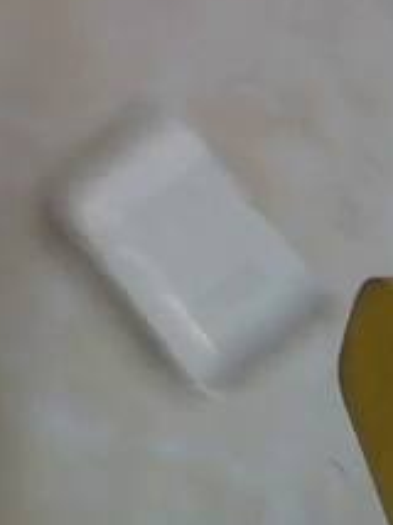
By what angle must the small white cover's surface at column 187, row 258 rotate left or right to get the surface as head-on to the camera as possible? Turn it left by 5 degrees
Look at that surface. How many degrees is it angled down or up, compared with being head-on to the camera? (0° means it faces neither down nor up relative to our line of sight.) Up by 3 degrees
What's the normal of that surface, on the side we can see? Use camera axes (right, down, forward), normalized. (0.09, -0.06, -0.99)
